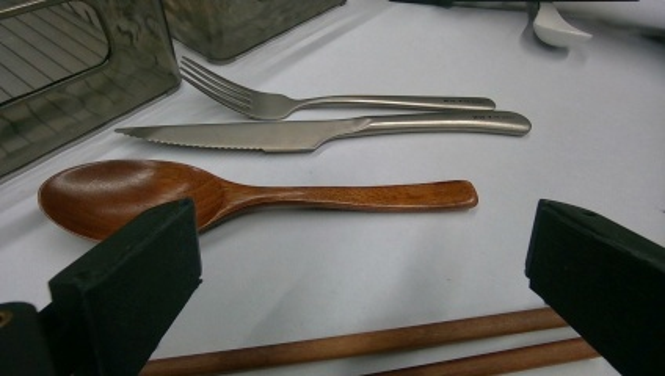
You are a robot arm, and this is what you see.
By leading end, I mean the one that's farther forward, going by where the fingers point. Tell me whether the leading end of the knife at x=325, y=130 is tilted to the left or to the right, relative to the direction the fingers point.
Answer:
Right.
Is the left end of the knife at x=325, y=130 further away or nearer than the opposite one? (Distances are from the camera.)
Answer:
Nearer.
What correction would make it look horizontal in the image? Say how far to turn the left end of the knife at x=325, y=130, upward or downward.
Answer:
Turn it up by 4 deg.
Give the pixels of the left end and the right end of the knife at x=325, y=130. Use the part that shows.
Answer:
x=118, y=144 and x=531, y=117
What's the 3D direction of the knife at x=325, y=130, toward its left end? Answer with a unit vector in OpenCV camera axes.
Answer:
x=-0.97, y=0.10, z=-0.23
